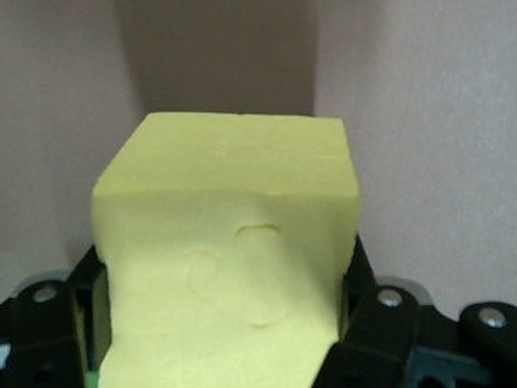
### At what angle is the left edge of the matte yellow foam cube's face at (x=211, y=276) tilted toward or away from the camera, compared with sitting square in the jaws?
Away by 1°

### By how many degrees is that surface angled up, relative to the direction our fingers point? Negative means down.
-3

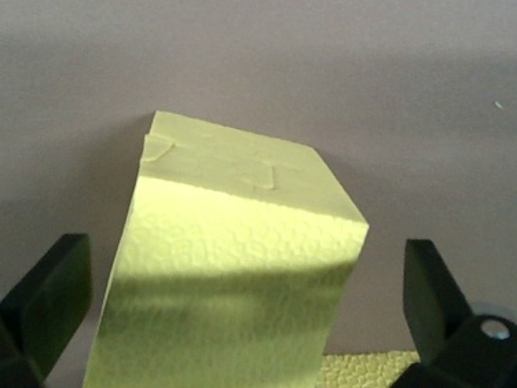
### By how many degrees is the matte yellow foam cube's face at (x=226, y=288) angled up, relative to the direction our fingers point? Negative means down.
-4

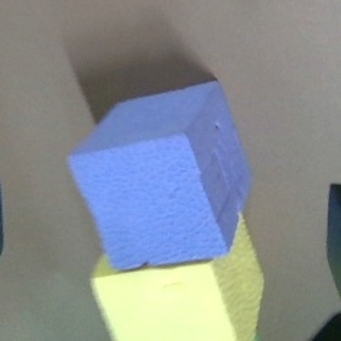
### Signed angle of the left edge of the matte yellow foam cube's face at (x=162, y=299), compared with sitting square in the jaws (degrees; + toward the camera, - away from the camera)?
-11

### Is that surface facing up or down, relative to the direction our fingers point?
Down

